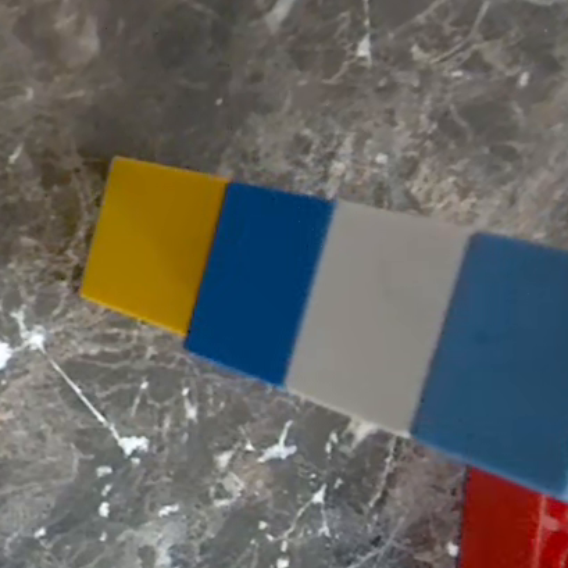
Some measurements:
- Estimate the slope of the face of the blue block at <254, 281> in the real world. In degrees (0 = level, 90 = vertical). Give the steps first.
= Normal (right, down, forward): [-0.54, -0.13, -0.83]
Up: [0.82, 0.26, -0.50]
Result: 86 deg
